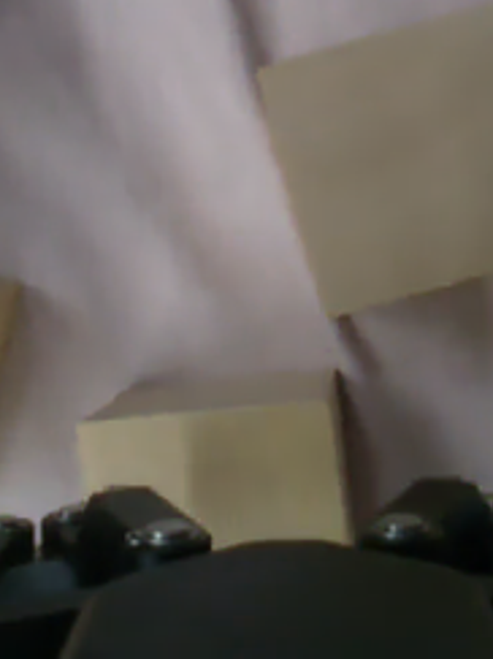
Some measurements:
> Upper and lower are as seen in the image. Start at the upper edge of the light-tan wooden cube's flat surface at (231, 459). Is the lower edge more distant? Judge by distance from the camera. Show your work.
Normal (right, down, forward): [-0.13, 0.09, -0.99]
Result: yes
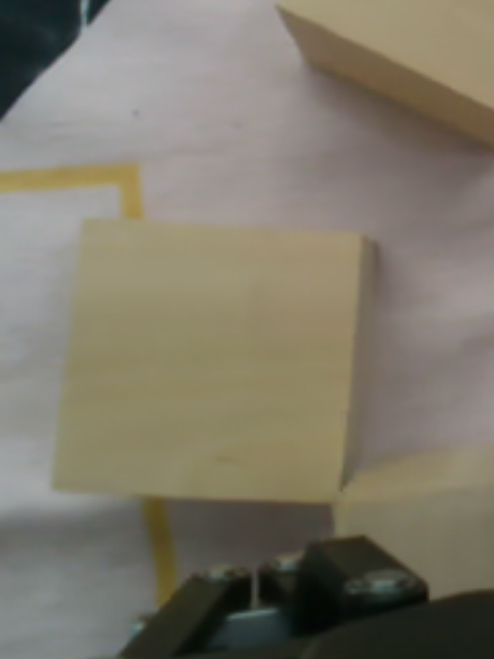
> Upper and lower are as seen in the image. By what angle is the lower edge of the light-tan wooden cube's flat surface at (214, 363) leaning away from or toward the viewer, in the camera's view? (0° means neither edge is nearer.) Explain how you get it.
Normal (right, down, forward): [-0.15, 0.02, -0.99]
Result: 3° away from the viewer
